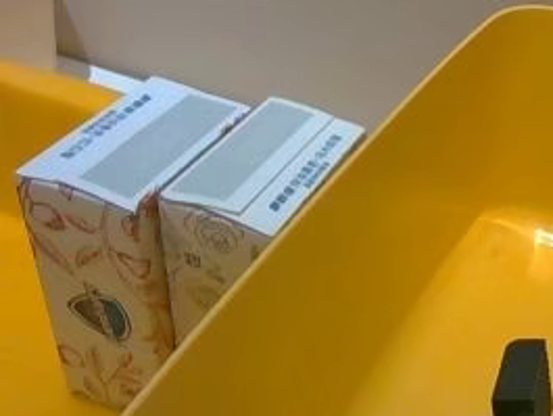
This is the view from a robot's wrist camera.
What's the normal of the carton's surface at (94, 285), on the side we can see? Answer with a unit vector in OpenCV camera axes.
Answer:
(-0.48, 0.57, -0.67)
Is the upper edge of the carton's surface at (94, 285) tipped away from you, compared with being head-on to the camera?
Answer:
no
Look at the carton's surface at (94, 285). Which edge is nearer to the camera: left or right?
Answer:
the right edge
